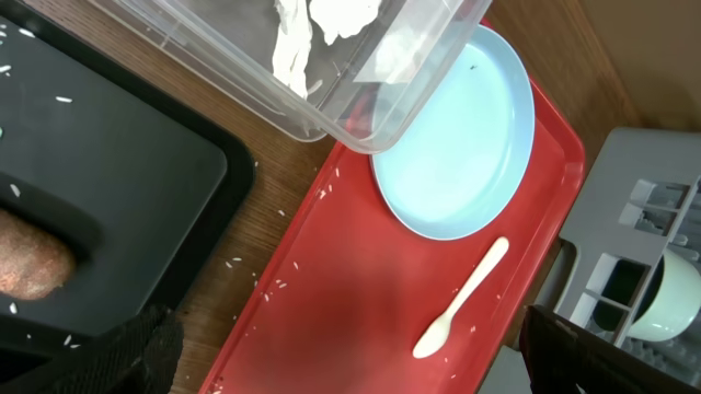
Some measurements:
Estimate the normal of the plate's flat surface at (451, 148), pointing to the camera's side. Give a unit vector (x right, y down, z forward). (0.43, 0.20, -0.88)
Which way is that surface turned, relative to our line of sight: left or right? Right.
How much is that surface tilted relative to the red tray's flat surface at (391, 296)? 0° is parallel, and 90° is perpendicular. 1 degree.
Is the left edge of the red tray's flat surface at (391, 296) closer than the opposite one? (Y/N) Y
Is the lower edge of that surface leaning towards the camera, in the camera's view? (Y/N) N
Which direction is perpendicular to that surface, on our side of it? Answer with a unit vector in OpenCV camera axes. (0.45, 0.20, -0.87)
